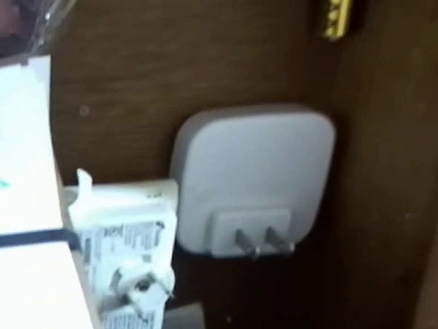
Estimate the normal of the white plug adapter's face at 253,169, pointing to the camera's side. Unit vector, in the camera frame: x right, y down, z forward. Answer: x=0.40, y=0.24, z=-0.89
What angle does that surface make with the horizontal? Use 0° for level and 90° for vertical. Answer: 1 degree
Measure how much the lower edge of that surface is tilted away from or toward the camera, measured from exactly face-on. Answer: away by 16 degrees
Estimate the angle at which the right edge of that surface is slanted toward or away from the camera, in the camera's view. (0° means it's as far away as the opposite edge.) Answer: away by 26 degrees
